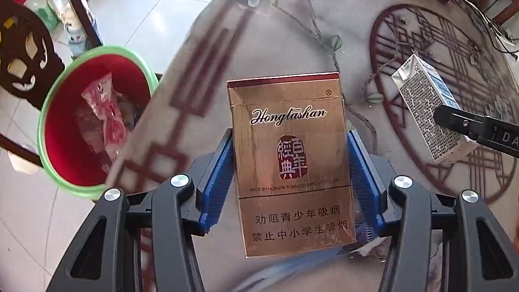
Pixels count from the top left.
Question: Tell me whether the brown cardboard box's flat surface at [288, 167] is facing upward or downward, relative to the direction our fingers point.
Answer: upward

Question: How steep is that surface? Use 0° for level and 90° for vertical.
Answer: 20 degrees

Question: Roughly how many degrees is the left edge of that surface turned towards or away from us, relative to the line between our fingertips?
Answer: towards us by 7 degrees

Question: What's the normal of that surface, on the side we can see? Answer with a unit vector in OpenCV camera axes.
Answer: x=0.00, y=0.05, z=-1.00

